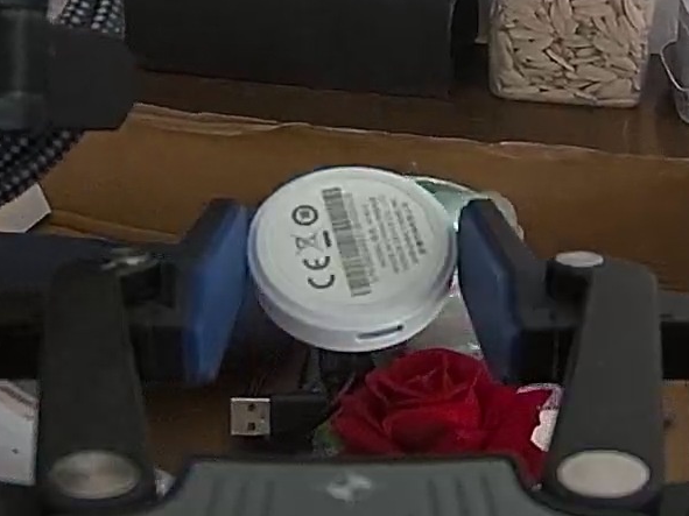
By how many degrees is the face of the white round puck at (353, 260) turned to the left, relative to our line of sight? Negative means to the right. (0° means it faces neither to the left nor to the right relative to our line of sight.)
3
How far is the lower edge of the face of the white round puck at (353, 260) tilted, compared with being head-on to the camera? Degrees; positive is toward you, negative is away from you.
39
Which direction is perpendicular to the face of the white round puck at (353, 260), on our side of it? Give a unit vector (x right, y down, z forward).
[-0.05, -0.64, -0.77]
